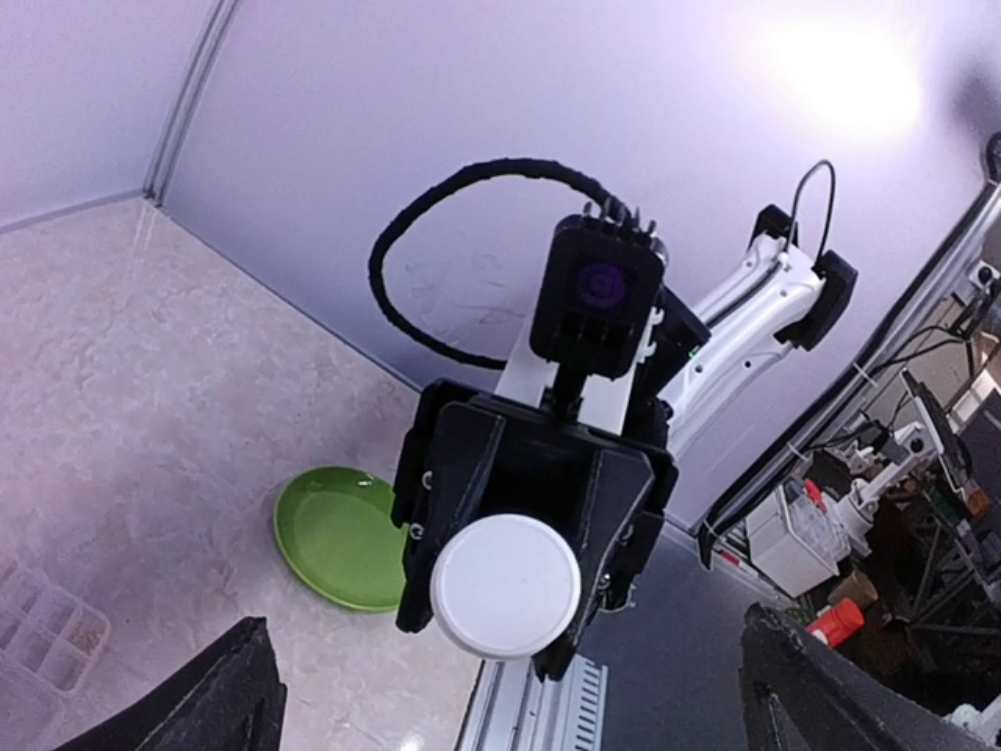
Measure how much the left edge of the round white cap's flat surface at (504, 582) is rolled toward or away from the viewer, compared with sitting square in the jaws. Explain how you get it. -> Normal (right, down, forward): (0.03, -0.43, -0.90)
Line between the fingertips: (1.00, -0.02, -0.01)
Result: toward by 3 deg
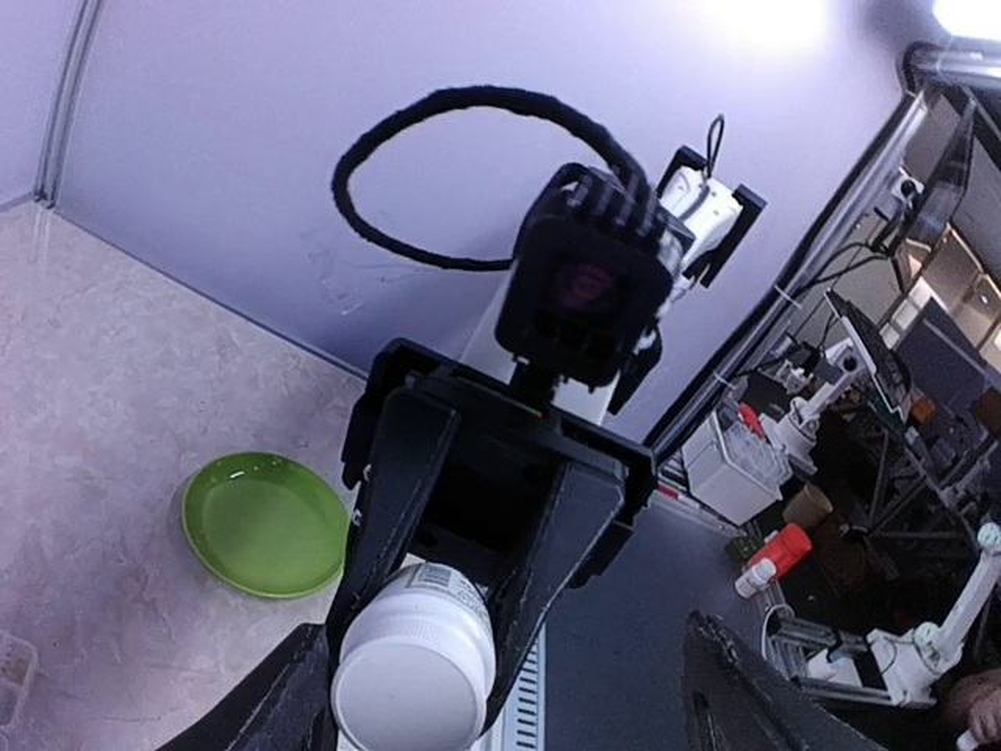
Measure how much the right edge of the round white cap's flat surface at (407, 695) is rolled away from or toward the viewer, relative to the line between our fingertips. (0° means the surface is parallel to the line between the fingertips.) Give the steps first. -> Normal (right, down, forward): (0.04, -0.18, -0.98)
Line between the fingertips: (1.00, -0.02, -0.01)
Result: away by 3 deg
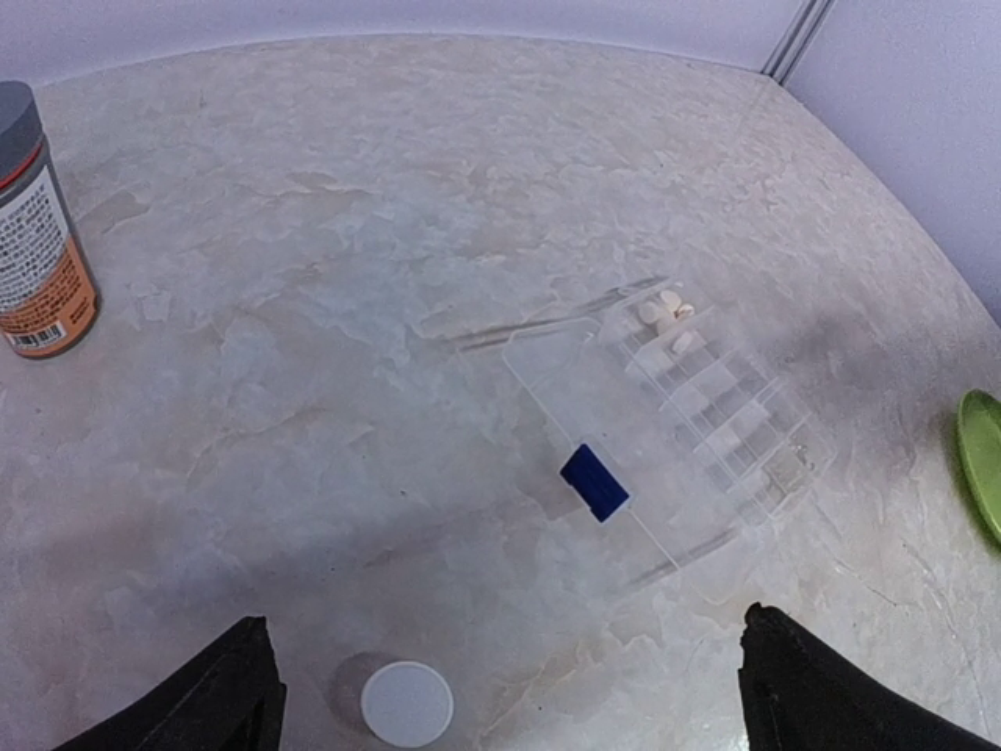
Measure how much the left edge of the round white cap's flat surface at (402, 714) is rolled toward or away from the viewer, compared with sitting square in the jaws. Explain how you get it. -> Normal (right, down, forward): (0.21, -0.73, -0.65)
Line between the fingertips: (1.00, -0.02, -0.01)
Result: toward by 14 deg
